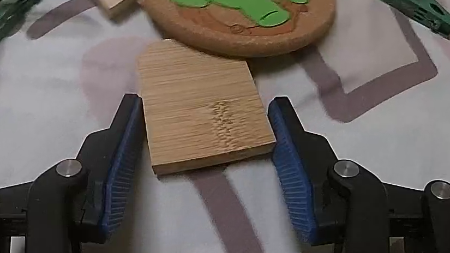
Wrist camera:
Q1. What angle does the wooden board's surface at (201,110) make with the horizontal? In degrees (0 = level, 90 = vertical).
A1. 5 deg

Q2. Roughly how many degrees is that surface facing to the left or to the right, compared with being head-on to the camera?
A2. 0 deg

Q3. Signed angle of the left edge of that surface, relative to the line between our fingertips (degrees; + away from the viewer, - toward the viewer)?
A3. 0

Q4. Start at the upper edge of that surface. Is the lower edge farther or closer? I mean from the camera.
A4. closer

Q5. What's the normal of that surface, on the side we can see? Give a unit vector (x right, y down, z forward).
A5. x=0.05, y=-0.46, z=-0.89

